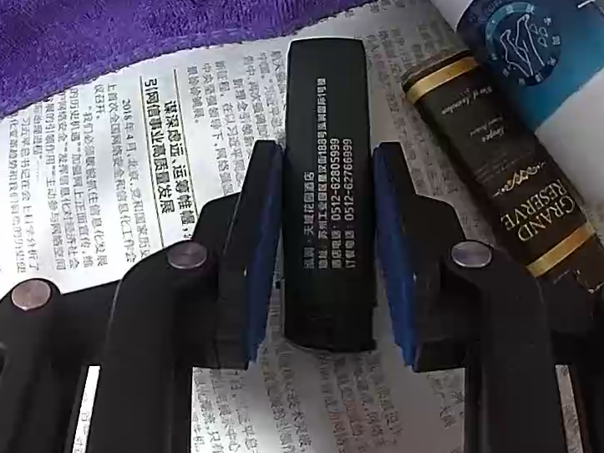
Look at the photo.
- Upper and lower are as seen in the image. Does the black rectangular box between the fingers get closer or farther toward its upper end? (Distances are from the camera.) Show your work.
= Ends: upper (322, 37); lower (335, 353)
Axis, lower to upper (right, down, forward): x=-0.02, y=-0.98, z=0.18
Result: Farther
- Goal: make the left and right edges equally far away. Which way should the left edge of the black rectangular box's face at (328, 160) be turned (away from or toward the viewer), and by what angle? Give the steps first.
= Normal (right, down, forward): x=-0.06, y=-0.19, z=-0.98
Result: Turn it 1 degree toward the viewer
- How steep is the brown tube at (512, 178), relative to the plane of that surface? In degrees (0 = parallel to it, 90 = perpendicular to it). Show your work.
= Ends: upper (425, 63); lower (595, 295)
Axis, lower to upper (right, down, forward): x=-0.49, y=-0.85, z=0.18
Other normal: x=-0.06, y=-0.19, z=-0.98
Result: 1 degree
